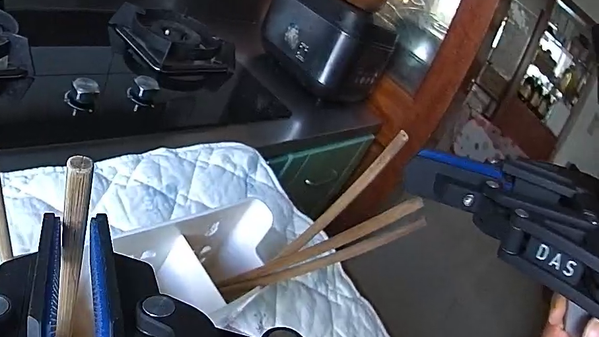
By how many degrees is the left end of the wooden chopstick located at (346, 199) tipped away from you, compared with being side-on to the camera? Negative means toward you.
15
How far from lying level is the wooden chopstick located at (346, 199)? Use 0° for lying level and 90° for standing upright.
74°.
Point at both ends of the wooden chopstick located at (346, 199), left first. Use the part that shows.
(280, 258) and (406, 133)
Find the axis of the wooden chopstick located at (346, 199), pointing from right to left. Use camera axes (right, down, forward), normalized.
(-0.68, 0.68, 0.29)
